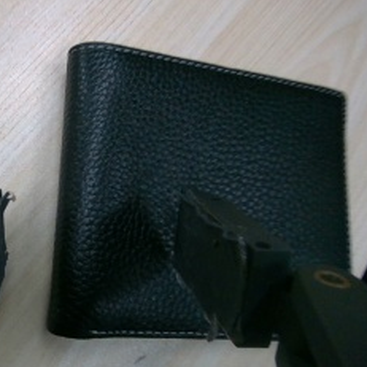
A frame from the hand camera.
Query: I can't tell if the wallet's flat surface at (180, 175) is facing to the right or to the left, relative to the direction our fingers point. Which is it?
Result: right
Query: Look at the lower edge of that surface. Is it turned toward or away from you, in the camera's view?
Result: toward
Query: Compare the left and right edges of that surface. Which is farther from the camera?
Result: right
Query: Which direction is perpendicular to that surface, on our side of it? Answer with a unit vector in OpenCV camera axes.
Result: [0.50, -0.14, -0.86]
